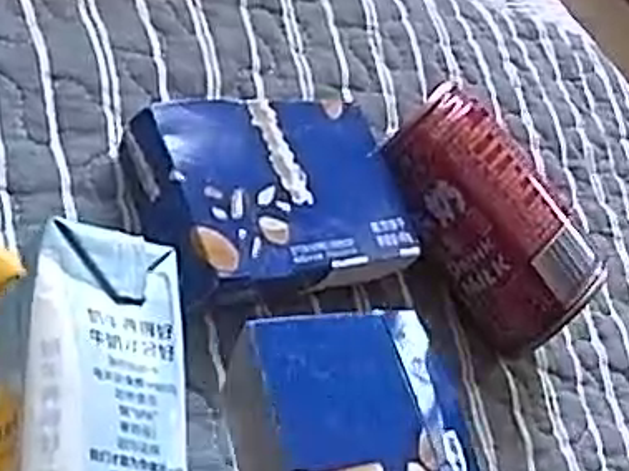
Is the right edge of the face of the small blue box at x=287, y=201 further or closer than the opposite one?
further
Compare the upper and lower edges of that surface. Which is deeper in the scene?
upper
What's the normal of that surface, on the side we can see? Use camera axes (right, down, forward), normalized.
x=0.58, y=-0.46, z=-0.67
